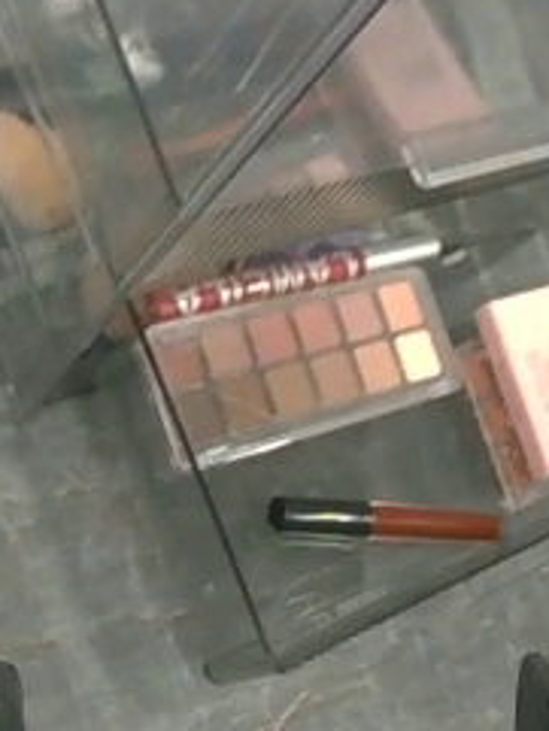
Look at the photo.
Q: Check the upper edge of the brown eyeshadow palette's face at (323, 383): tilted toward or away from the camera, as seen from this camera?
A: Away.
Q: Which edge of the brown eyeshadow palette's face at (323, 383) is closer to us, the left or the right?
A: Left.
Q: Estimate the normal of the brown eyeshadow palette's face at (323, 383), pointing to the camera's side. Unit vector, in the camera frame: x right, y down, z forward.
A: [0.48, -0.30, -0.83]
